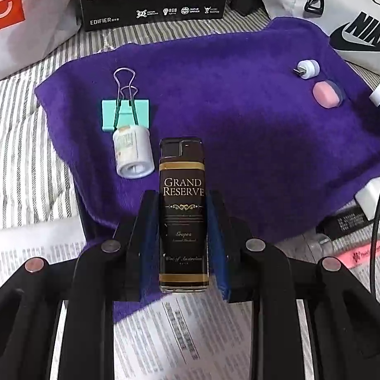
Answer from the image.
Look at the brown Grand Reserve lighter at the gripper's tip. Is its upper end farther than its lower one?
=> Yes
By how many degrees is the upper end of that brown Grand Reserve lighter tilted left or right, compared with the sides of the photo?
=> 0 degrees
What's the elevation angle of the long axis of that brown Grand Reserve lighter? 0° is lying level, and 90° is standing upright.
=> 5 degrees
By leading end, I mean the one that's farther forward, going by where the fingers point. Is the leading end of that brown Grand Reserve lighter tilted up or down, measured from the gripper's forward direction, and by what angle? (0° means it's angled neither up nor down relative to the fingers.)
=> Up by 45 degrees
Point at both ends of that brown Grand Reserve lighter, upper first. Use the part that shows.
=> (182, 137) and (183, 292)
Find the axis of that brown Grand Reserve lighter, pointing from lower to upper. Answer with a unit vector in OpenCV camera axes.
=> (-0.02, -0.96, 0.29)
